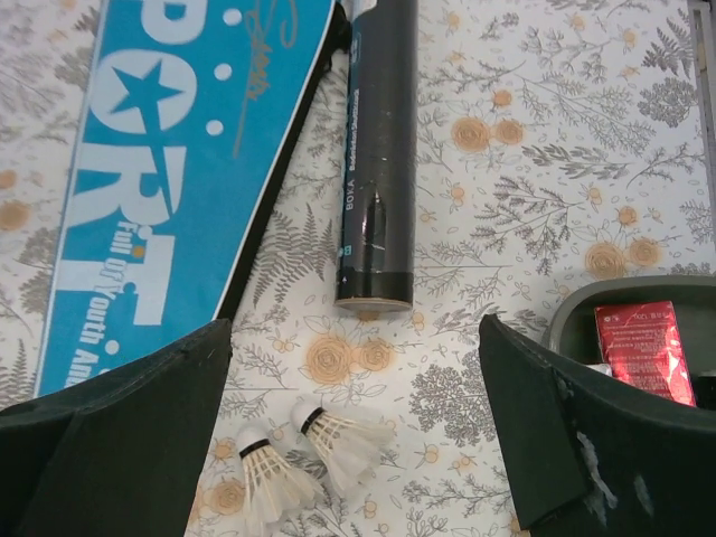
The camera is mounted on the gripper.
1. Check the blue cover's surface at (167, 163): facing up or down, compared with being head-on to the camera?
up
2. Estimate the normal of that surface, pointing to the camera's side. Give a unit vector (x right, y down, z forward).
x=-0.02, y=-0.23, z=-0.97
